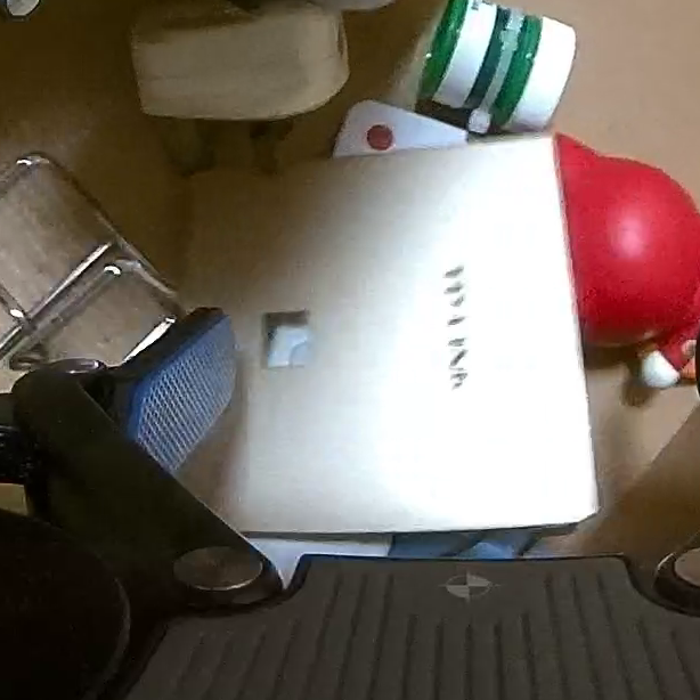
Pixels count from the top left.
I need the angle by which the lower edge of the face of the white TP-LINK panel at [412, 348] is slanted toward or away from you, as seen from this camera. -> Toward me by 12 degrees
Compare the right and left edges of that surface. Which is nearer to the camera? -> The right edge
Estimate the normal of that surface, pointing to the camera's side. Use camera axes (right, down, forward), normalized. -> x=-0.27, y=-0.20, z=-0.94
